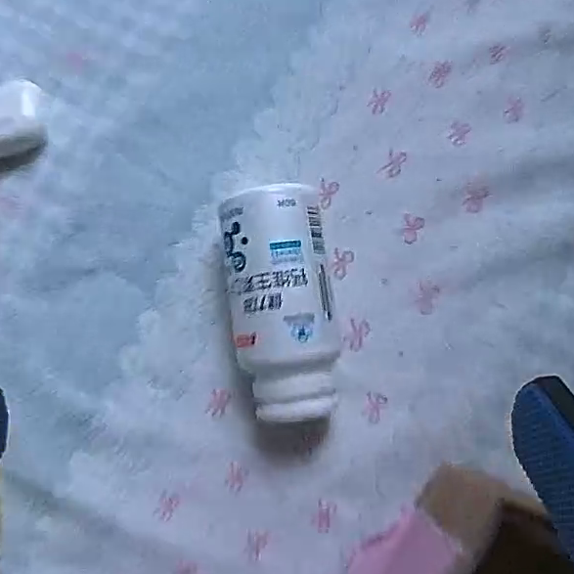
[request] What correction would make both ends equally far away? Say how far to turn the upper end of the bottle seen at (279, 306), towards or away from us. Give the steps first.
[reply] Ends: upper (262, 186); lower (296, 425)
Axis, lower to upper (right, down, forward): (-0.14, -0.99, 0.03)
Result: 0 deg
